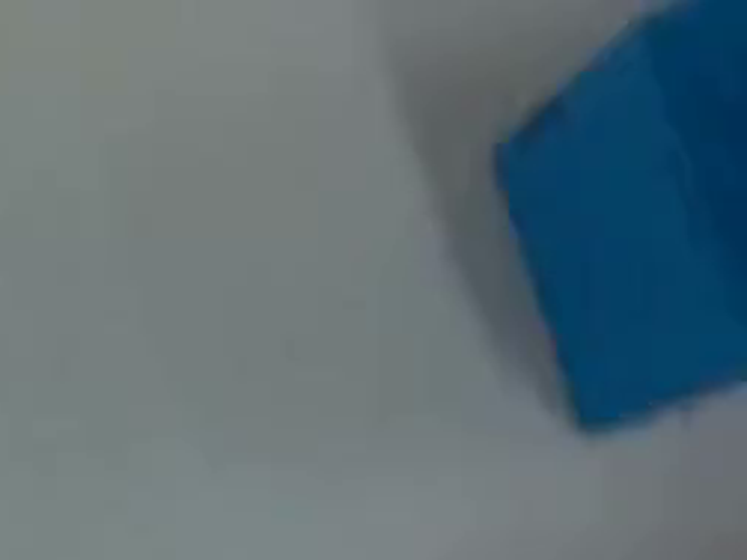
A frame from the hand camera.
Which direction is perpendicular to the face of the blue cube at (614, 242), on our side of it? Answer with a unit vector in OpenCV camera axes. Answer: [-0.89, 0.23, -0.40]
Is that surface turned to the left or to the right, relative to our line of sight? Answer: to the left
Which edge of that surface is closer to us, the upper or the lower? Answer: the upper edge
